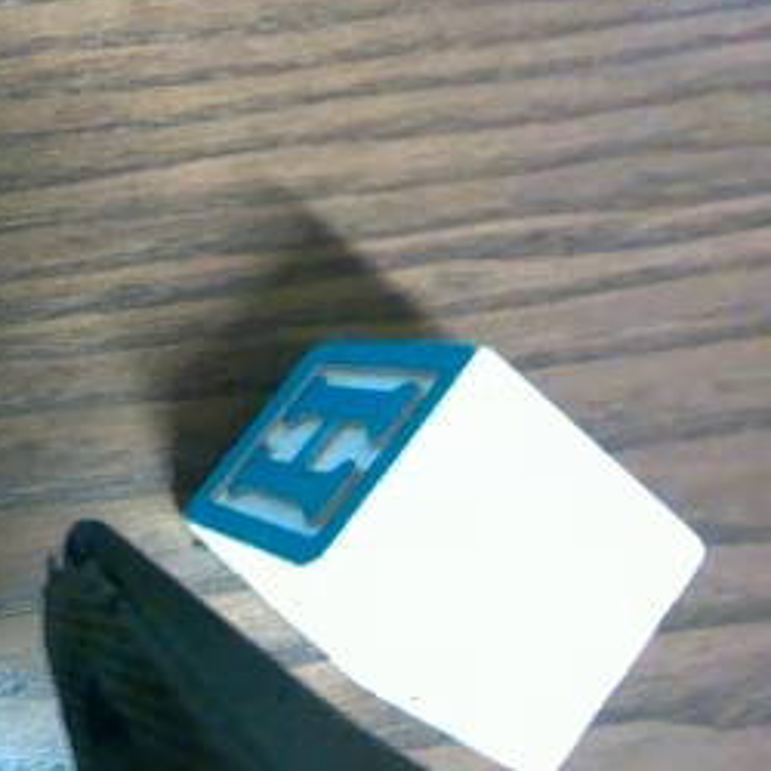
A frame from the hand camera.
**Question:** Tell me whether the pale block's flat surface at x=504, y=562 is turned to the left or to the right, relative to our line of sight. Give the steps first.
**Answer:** Normal (right, down, forward): x=0.56, y=0.00, z=-0.83
Result: Right.

